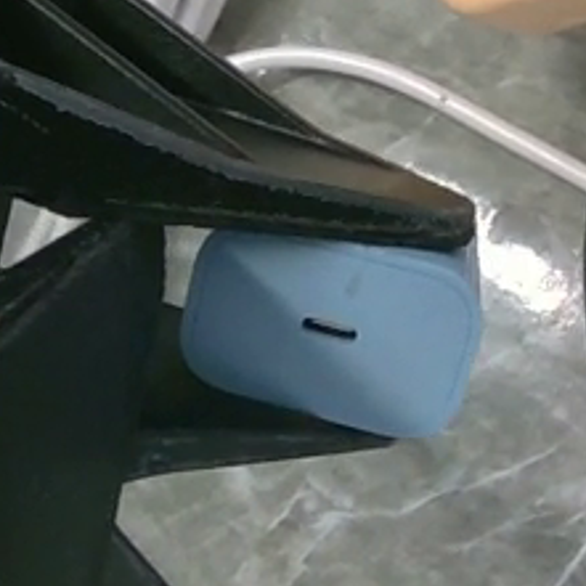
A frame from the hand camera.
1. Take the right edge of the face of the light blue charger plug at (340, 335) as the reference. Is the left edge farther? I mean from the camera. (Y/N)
Y
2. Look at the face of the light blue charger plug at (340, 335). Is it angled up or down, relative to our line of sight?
down
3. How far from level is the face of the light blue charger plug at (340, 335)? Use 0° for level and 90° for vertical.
24°
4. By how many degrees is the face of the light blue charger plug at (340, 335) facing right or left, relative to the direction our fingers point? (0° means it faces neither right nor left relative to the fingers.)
left by 6°
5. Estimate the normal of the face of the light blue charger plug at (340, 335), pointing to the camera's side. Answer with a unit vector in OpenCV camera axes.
x=-0.19, y=0.38, z=-0.90
